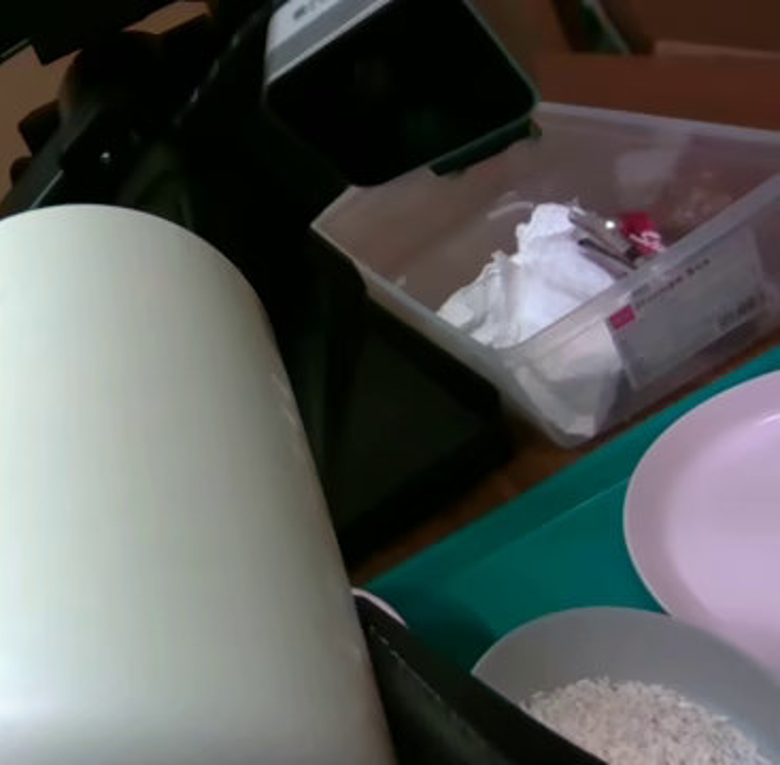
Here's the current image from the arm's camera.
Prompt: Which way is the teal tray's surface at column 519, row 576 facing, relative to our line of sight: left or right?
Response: left

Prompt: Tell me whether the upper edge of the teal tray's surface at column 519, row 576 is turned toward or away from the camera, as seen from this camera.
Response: away

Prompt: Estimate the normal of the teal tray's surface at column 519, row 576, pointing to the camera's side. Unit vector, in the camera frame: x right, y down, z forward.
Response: x=-0.40, y=-0.69, z=-0.61

